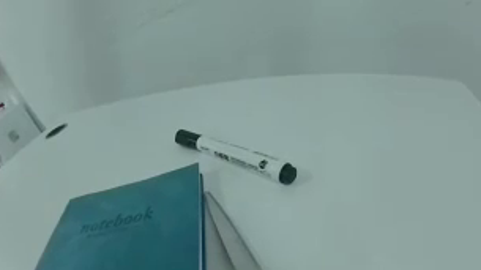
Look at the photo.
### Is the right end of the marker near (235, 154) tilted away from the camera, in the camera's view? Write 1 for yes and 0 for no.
0

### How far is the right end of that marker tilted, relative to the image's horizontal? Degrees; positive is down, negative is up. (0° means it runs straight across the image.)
19

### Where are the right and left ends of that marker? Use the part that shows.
(296, 176) and (175, 135)

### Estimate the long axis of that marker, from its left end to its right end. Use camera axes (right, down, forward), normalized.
(0.73, 0.19, -0.65)

